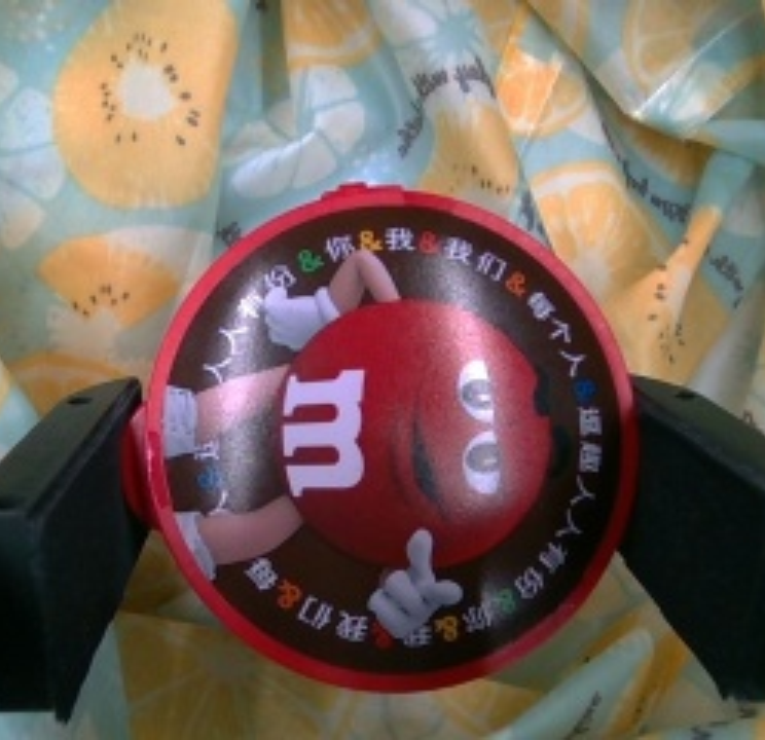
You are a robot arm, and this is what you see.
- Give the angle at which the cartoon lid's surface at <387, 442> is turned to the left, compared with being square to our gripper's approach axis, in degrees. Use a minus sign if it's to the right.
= -1
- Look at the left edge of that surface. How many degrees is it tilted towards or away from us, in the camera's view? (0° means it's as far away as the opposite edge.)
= towards by 7°
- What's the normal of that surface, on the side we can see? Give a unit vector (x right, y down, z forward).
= x=0.12, y=0.00, z=-0.99
